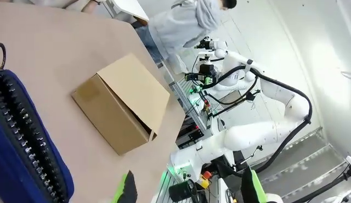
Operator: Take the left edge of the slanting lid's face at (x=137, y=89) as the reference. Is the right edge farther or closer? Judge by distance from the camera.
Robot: Farther
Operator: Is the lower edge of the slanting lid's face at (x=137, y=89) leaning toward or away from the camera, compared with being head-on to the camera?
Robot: Toward
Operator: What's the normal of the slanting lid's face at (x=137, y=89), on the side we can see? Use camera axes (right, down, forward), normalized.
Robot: (0.77, -0.55, -0.32)
